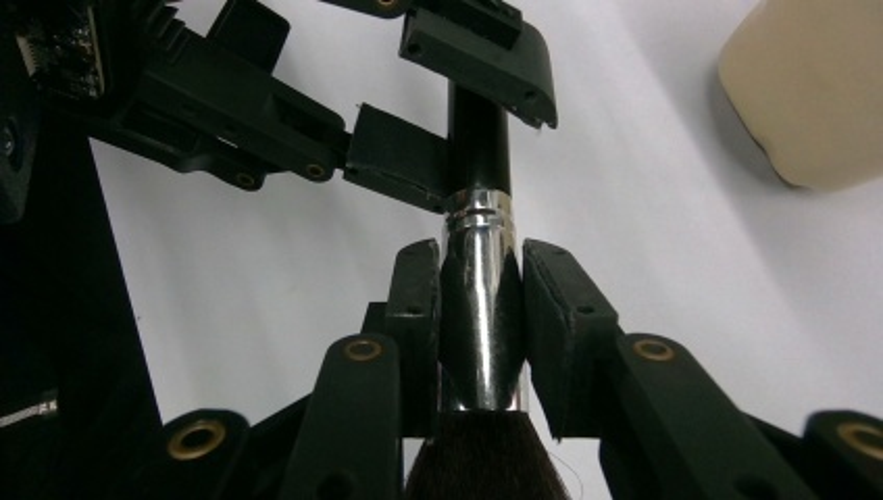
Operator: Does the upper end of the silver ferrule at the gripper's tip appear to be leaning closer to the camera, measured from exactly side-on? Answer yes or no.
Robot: no
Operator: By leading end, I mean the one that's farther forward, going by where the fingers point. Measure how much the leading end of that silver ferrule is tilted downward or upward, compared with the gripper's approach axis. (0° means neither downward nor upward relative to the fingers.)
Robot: up by 52°
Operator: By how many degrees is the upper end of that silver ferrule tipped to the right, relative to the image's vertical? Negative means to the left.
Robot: -1
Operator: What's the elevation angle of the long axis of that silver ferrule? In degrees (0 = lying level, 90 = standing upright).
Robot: 9°
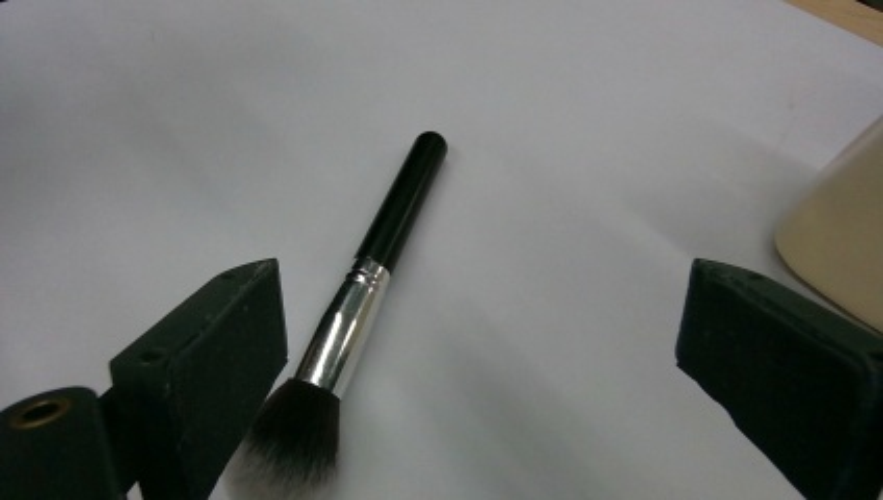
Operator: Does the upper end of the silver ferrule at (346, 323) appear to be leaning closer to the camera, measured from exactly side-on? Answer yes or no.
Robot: no
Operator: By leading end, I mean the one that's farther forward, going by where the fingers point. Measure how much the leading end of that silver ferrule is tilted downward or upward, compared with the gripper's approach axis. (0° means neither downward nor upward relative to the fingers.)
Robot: up by 37°
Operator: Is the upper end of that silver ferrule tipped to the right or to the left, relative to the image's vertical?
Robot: right
